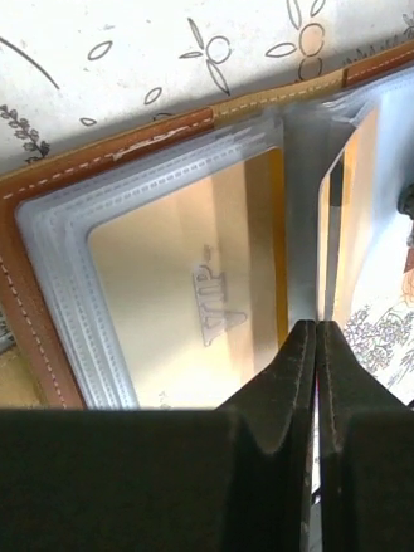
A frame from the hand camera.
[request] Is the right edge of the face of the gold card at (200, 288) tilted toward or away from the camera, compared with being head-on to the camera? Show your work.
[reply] Normal (right, down, forward): (0.60, 0.45, -0.66)
Result: Away
